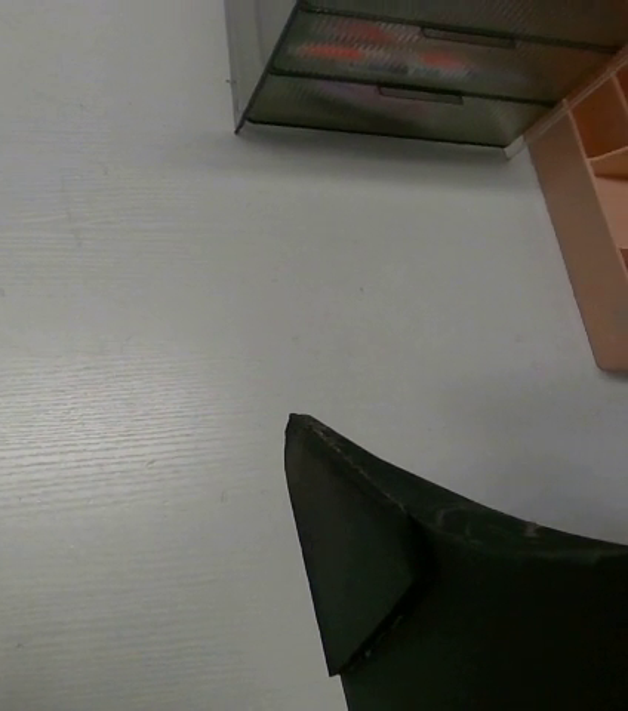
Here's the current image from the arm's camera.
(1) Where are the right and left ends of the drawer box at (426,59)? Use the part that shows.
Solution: (601,80) and (277,40)
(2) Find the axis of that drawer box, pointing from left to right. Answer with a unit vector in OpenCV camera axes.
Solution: [0.91, 0.04, 0.41]
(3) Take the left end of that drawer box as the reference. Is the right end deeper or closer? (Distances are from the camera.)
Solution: deeper
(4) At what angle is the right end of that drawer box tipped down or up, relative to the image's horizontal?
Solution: 7° down
